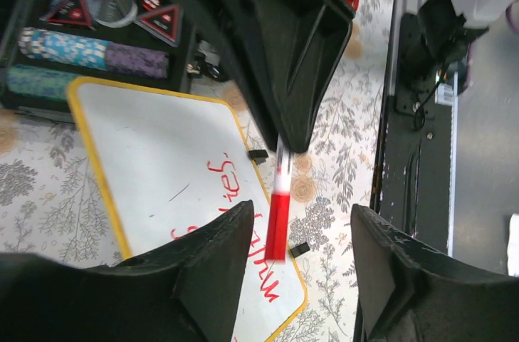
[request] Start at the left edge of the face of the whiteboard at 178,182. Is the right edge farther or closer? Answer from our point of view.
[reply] farther
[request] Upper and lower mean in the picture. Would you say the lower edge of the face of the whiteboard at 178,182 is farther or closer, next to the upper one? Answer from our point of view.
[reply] closer
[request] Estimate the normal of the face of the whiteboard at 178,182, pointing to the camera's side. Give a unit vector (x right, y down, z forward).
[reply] x=0.73, y=-0.40, z=-0.56
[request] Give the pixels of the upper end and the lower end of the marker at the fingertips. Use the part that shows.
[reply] 286,138 and 275,260
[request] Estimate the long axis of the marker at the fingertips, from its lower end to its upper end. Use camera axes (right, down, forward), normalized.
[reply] x=0.10, y=-0.99, z=0.07
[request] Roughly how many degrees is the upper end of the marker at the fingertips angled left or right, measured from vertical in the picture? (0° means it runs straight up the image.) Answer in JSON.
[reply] {"direction": "right", "degrees": 5}
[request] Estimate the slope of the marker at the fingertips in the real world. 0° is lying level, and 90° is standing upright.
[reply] 9°
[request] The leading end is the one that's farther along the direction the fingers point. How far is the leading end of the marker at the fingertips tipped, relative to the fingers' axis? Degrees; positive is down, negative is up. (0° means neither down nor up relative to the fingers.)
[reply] -36
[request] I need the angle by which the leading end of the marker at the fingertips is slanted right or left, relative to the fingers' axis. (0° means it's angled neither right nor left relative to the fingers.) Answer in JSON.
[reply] {"direction": "right", "degrees": 6}
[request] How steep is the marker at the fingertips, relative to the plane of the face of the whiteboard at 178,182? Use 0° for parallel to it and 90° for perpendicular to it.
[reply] 25°
